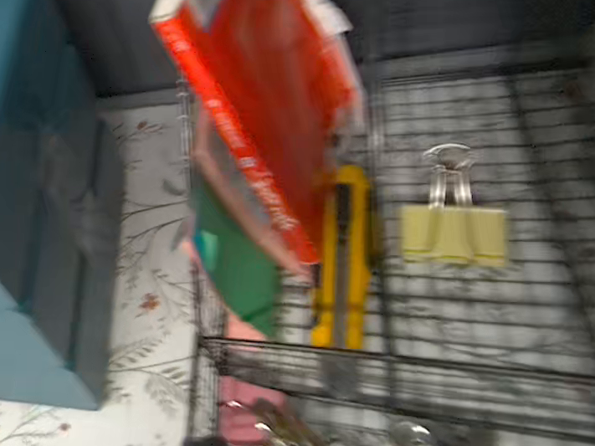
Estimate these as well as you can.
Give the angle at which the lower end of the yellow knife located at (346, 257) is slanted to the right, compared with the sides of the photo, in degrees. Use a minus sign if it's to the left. -6
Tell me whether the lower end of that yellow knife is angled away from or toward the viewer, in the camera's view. Toward the viewer.
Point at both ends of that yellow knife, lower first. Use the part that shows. (336, 352) and (357, 165)
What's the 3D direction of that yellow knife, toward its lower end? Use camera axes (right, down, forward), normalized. (-0.15, 0.81, -0.56)
